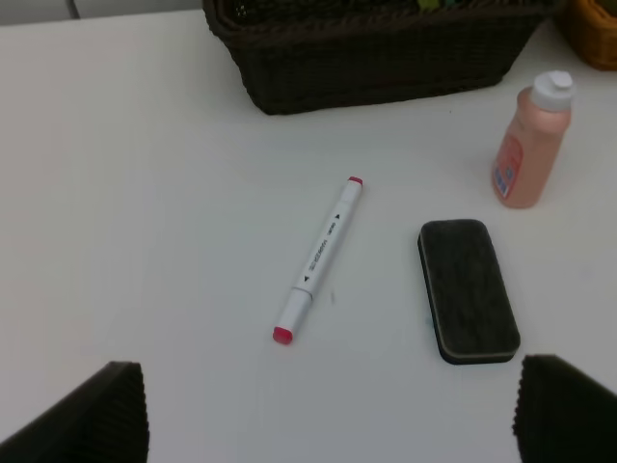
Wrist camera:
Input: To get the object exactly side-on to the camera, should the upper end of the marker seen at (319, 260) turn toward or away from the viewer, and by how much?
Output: Turn it 32 degrees toward the viewer
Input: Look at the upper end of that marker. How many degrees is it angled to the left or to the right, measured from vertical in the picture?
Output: 26 degrees right
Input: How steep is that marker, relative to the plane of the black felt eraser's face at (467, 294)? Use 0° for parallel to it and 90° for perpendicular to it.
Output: 0 degrees
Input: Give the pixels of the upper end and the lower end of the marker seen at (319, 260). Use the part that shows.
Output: (359, 178) and (279, 342)
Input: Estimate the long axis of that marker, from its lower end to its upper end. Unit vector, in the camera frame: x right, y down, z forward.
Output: x=0.39, y=-0.74, z=0.55
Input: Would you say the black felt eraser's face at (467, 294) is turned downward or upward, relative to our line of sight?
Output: Up
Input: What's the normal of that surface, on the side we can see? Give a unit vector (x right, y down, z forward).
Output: x=-0.01, y=-0.60, z=-0.80
